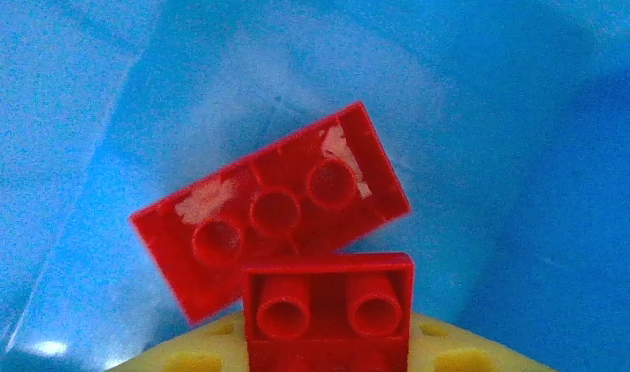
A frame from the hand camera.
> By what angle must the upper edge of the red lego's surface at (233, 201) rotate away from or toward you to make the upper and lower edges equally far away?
turn it 6° away from me
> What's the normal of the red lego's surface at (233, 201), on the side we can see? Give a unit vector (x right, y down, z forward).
[0.08, 0.06, -0.99]
